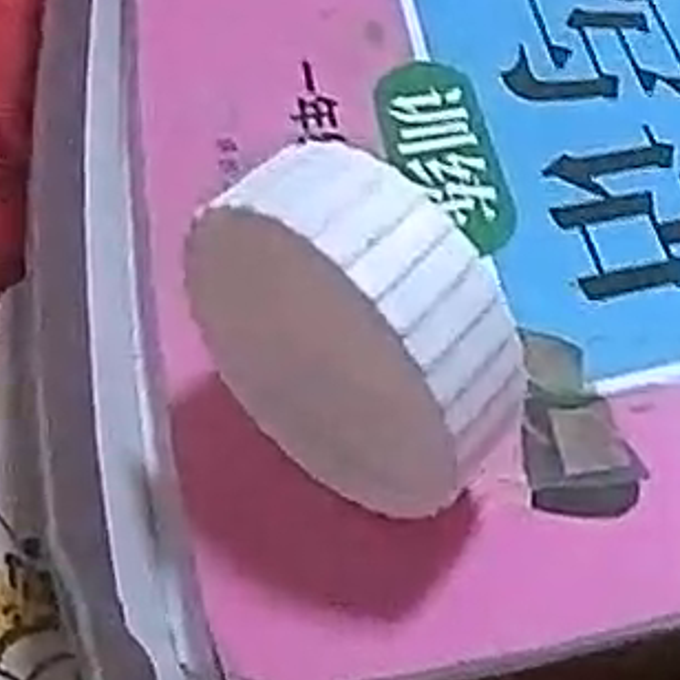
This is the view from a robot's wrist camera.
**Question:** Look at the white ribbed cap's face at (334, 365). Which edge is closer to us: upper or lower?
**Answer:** Upper.

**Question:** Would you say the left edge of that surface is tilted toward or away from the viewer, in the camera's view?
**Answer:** Away.

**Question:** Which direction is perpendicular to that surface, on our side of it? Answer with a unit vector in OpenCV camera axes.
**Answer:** x=-0.66, y=0.56, z=-0.50

